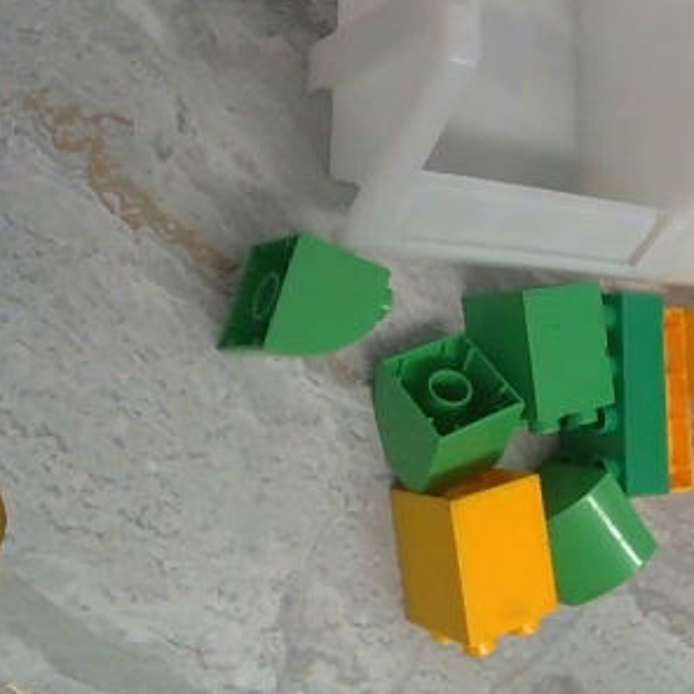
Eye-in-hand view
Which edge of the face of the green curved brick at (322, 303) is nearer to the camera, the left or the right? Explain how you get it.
Normal (right, down, forward): [0.48, 0.03, -0.88]
Result: left

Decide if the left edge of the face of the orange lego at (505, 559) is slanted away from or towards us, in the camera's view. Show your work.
Normal (right, down, forward): [0.43, 0.00, -0.90]
Result: towards

